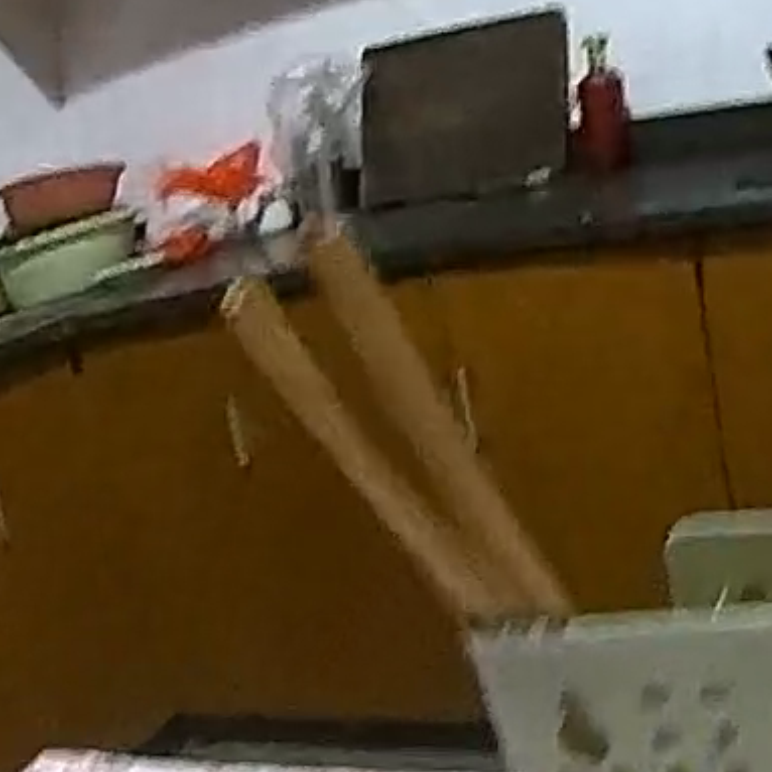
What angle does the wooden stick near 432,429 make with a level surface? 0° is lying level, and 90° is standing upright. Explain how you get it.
Ends: upper 322,227; lower 555,624
Axis, lower to upper (right, down, forward): x=-0.51, y=-0.80, z=-0.32
Up: x=-0.21, y=-0.96, z=-0.18
Result: 69°
